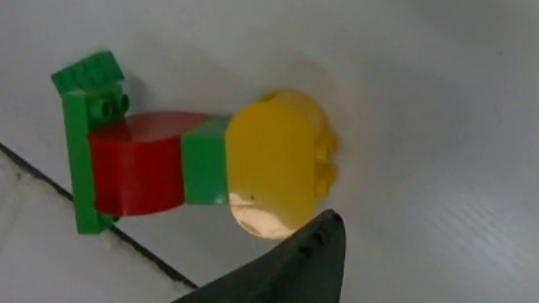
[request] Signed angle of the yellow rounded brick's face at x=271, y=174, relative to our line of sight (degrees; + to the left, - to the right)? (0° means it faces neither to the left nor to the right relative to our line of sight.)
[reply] 18
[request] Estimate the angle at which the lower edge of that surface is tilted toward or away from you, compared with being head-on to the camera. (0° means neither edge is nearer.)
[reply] 12° away.
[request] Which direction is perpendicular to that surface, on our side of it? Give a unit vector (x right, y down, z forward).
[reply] x=-0.30, y=0.16, z=-0.94
